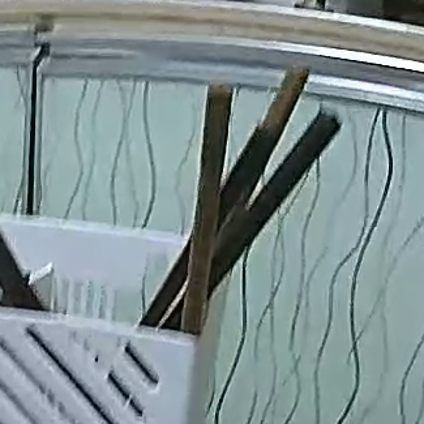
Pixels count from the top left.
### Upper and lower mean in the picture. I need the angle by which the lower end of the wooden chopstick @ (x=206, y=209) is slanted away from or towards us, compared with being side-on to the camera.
38 degrees away from us

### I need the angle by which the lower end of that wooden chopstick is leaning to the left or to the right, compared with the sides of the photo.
7 degrees to the left

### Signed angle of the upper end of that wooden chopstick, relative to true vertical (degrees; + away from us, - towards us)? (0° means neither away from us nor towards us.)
-28

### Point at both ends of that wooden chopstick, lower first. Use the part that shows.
(x=190, y=334) and (x=220, y=85)

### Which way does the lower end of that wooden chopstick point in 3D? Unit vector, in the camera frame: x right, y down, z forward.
(-0.11, 0.79, 0.60)

